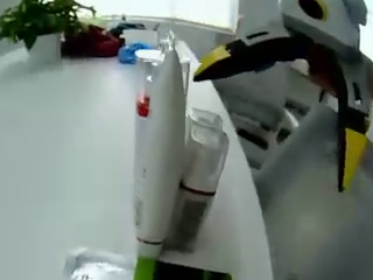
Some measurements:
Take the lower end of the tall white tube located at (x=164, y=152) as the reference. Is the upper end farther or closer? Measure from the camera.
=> Closer
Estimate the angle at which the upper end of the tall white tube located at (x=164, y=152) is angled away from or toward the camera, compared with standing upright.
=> 3° toward
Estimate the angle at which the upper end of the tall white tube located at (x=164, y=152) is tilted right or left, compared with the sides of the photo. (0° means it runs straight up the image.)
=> 6° right
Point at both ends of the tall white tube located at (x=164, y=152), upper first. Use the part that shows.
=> (x=169, y=48) and (x=148, y=258)
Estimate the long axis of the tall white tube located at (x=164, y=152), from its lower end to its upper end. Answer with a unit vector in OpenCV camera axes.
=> x=0.16, y=-0.84, z=-0.52
